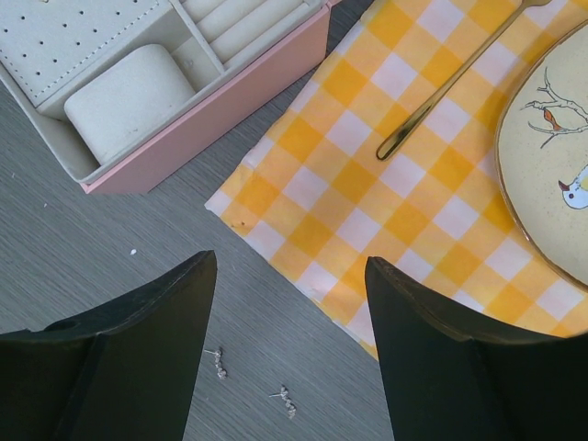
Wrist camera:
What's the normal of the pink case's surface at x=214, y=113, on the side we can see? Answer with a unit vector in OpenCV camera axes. (0.59, 0.81, 0.04)
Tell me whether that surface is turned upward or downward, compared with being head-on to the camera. downward
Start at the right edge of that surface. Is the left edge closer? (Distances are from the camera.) yes
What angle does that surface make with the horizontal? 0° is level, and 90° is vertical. 90 degrees
